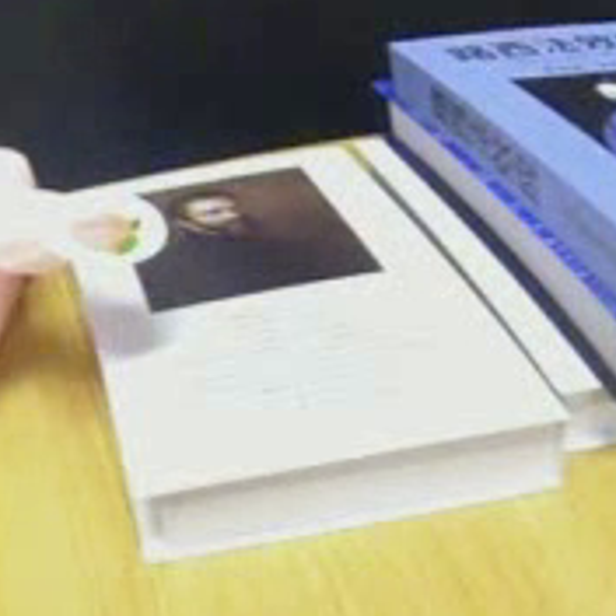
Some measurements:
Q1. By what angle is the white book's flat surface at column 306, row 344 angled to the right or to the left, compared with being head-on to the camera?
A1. Left by 8°.

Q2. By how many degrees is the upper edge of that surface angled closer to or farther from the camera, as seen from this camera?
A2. Farther by 55°.

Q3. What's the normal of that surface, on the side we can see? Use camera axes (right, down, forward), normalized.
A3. (-0.09, -0.84, -0.54)

